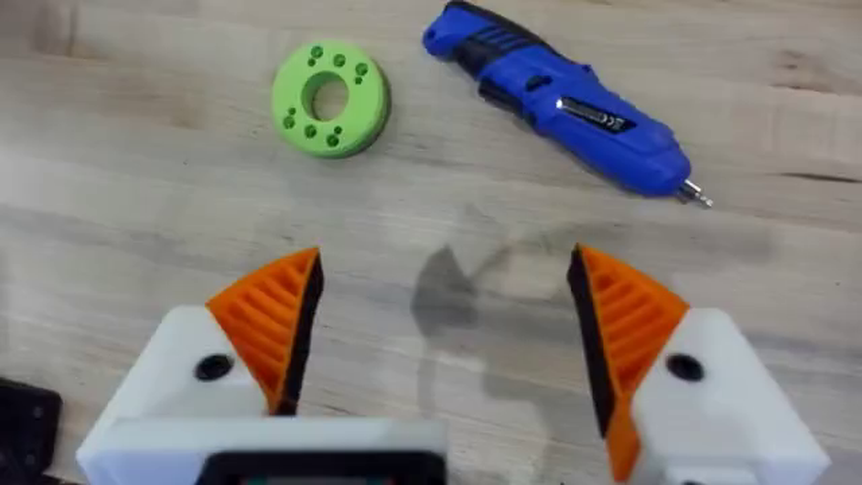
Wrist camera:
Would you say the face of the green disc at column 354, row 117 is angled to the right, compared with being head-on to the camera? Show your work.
Normal (right, down, forward): [-0.17, -0.01, -0.98]
Result: no

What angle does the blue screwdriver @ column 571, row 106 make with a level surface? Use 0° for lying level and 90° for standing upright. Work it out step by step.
Ends: left column 436, row 12; right column 711, row 205
Axis, right to left (right, down, forward): [-0.75, -0.63, 0.21]
Up: [-0.17, -0.01, -0.99]
Result: 4 deg

